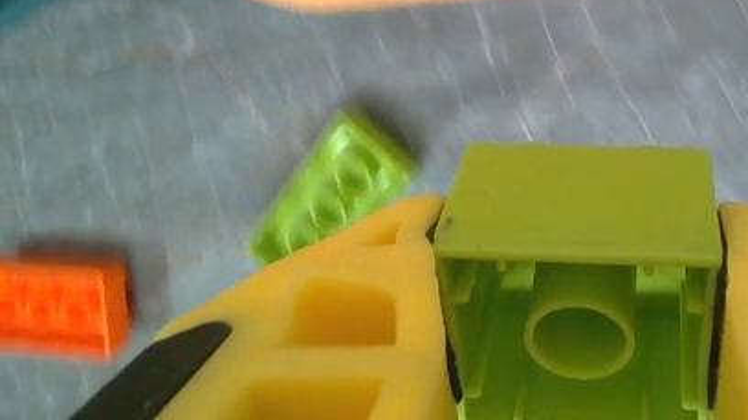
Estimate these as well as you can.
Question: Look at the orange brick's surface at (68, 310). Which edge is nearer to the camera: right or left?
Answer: Right.

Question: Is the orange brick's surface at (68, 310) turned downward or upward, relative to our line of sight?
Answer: Down.

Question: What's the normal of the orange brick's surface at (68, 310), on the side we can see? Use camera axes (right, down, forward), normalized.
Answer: [-0.46, 0.38, -0.80]

